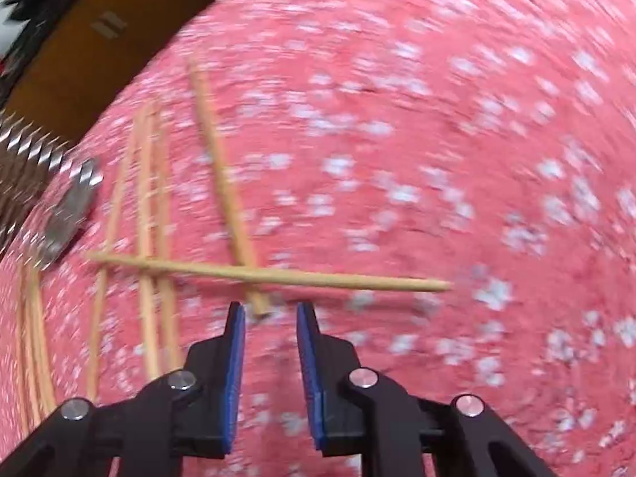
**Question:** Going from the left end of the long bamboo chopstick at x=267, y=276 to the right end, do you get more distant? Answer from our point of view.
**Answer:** no

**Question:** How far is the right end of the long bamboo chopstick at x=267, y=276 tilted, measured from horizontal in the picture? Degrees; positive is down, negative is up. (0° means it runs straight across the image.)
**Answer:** 5

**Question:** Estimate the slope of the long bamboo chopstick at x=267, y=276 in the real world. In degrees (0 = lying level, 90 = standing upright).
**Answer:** 0°

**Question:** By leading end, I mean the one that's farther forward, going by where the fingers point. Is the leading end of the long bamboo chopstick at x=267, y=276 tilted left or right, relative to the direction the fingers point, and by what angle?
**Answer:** left by 55°

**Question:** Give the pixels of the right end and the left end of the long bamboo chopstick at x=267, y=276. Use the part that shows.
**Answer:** x=451, y=286 and x=84, y=256

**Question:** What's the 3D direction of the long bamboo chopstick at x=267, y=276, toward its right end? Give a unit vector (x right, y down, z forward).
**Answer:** x=0.88, y=0.00, z=-0.47

